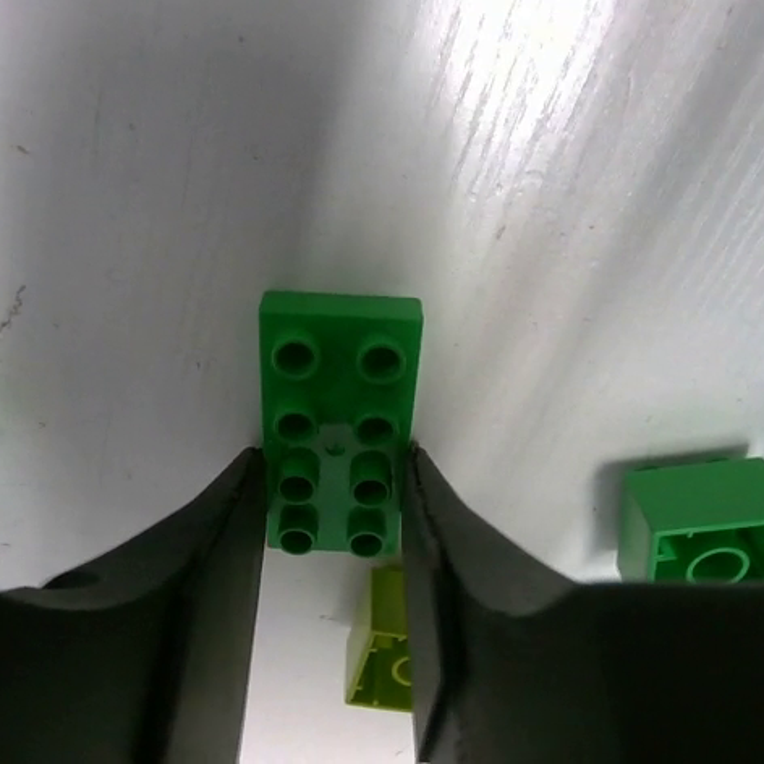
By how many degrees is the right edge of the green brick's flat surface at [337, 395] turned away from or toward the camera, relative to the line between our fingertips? toward by 1 degree
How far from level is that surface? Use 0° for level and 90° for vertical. 1 degree
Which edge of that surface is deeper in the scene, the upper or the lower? lower
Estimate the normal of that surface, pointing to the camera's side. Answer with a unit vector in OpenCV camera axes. x=0.00, y=0.52, z=-0.85
